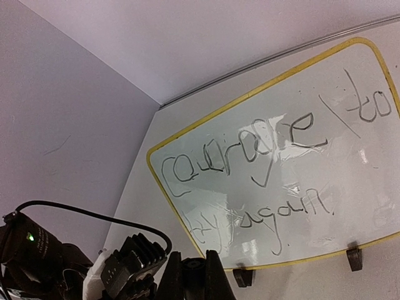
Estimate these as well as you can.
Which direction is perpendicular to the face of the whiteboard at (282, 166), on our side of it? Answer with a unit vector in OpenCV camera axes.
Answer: [-0.46, 0.30, -0.83]
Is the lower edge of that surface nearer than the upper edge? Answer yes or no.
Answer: No
